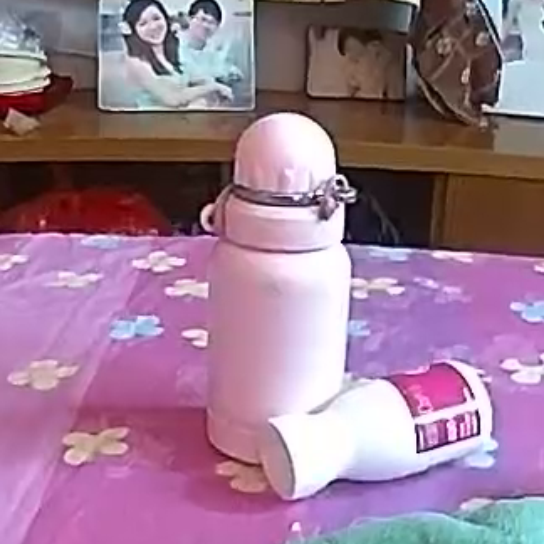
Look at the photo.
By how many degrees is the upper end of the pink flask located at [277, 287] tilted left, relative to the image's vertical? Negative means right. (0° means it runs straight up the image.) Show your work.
Ends: upper [283, 112]; lower [270, 462]
Result: -2

